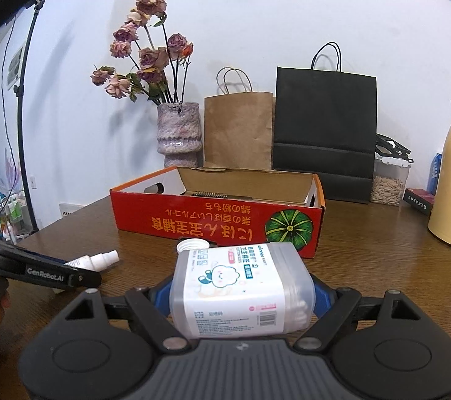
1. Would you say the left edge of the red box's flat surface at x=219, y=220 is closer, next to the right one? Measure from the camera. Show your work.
Normal (right, down, forward): x=-0.32, y=0.34, z=-0.88
Result: No.
